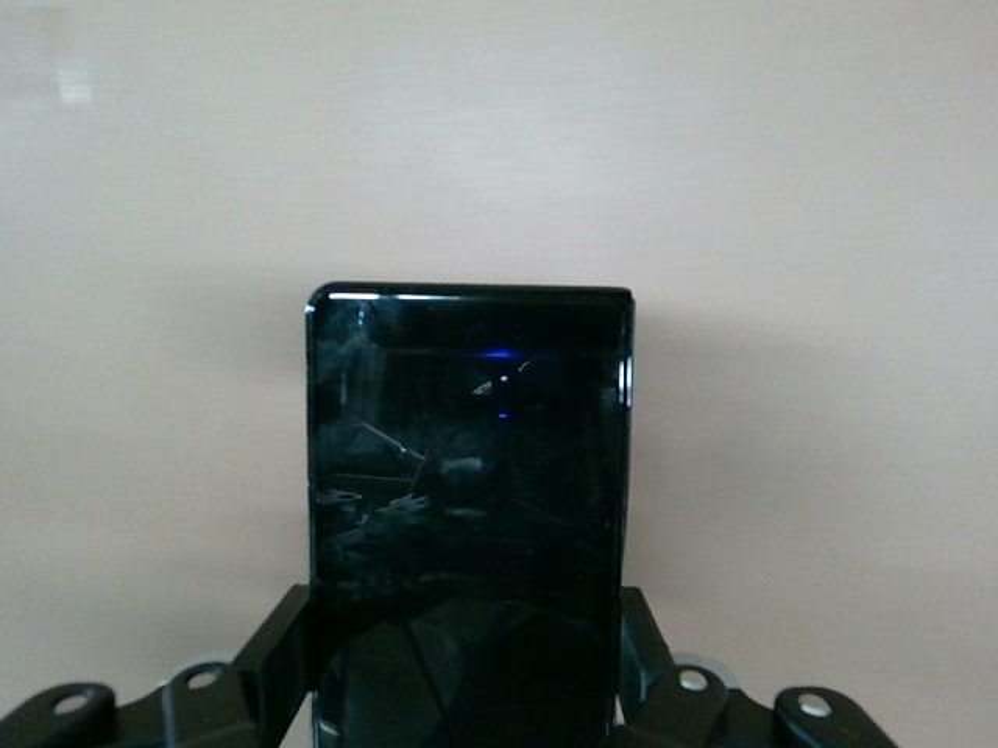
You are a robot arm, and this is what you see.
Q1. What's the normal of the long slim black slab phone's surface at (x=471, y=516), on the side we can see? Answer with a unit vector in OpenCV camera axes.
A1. [-0.03, 0.09, -1.00]

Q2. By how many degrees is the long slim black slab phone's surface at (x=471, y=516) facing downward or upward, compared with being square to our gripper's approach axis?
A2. 1 deg downward.

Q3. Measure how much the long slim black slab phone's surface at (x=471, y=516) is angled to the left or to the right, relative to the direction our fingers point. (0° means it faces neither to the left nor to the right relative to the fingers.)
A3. 1 deg to the left.

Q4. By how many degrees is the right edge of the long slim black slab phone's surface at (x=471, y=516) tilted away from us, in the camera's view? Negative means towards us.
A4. -4

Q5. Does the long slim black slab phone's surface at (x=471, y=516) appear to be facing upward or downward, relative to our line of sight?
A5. Downward.

